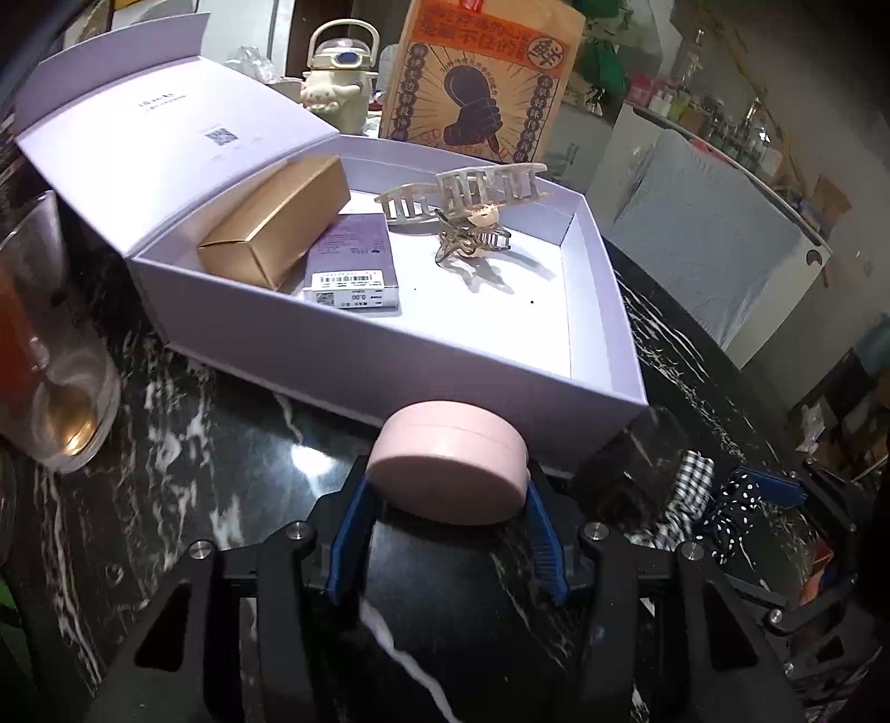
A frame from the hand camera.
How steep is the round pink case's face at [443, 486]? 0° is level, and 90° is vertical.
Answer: 85°
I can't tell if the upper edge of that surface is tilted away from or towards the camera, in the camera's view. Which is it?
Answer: Towards
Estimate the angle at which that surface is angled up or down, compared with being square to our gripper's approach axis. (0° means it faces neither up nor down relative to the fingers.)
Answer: 31° down
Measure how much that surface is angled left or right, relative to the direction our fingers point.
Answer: 12° left
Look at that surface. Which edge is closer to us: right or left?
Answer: Right
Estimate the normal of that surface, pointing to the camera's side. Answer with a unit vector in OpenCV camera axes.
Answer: [-0.18, 0.68, -0.71]
